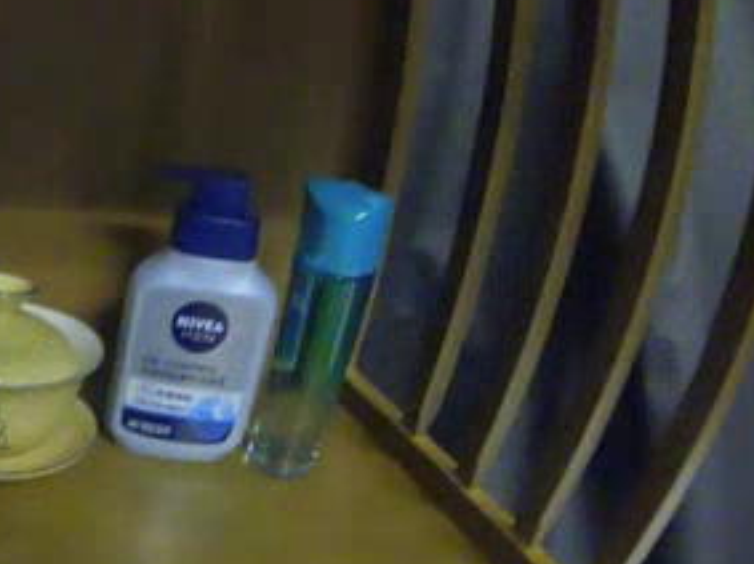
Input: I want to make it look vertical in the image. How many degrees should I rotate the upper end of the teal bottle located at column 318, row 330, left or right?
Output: Turn it left by 15°.
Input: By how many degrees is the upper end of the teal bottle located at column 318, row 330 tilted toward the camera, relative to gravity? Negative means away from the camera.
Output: -2
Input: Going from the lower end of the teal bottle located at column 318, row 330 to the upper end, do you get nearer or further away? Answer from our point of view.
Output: Nearer.
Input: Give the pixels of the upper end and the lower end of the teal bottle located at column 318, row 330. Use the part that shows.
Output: column 353, row 181 and column 273, row 476
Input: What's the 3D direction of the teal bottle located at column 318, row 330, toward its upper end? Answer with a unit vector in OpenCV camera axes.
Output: (0.23, -0.93, -0.28)
